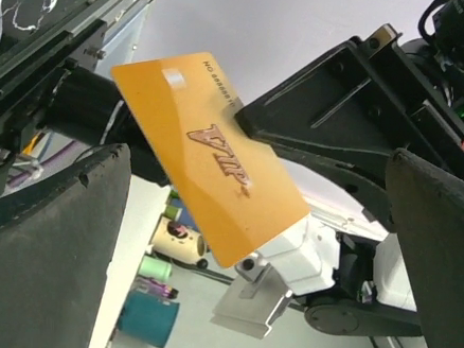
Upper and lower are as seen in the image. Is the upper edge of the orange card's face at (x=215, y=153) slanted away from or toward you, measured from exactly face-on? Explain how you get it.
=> Normal (right, down, forward): [0.51, -0.44, -0.73]
Result: away from me
